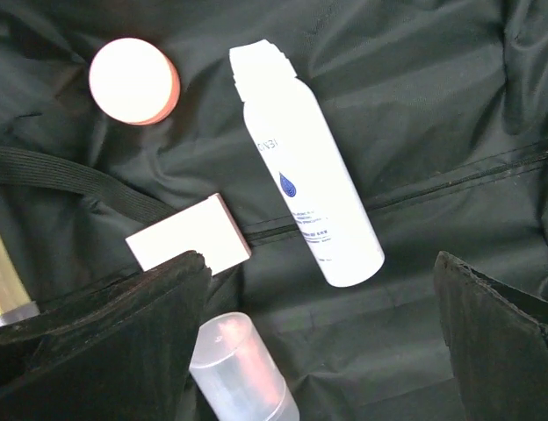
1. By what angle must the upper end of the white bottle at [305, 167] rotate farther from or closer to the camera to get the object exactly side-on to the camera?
Turn it 10 deg farther from the camera
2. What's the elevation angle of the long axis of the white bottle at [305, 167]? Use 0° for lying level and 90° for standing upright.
8 deg
